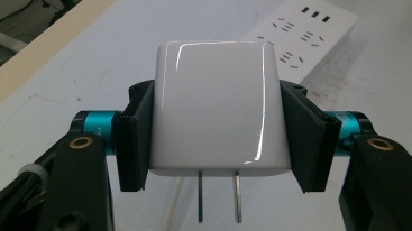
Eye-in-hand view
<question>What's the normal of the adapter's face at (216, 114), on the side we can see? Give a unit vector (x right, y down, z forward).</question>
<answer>(-0.01, -0.26, -0.97)</answer>
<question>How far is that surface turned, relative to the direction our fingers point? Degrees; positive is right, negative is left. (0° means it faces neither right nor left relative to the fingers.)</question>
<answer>-5</answer>
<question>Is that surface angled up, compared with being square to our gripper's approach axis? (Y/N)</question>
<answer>Y</answer>
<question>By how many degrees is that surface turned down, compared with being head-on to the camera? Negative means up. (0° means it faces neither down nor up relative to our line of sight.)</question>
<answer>-15</answer>
